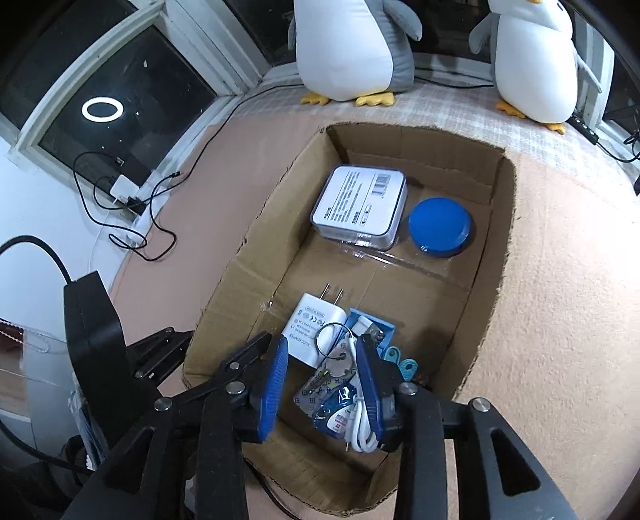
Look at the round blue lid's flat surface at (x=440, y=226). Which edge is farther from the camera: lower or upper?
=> The upper edge
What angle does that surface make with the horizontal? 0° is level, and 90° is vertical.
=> 3°
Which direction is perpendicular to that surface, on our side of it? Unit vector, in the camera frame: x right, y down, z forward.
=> (-0.41, -0.36, -0.84)
